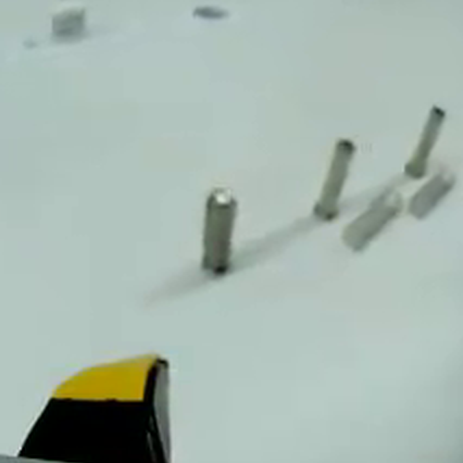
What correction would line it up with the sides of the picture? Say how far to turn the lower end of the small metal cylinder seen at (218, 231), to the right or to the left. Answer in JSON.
{"turn": "right", "degrees": 5}
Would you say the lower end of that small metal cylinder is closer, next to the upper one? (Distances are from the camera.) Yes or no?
No
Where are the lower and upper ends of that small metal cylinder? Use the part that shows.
(215, 273) and (223, 189)
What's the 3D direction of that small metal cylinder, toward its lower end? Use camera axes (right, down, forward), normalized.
(-0.09, 0.65, 0.75)
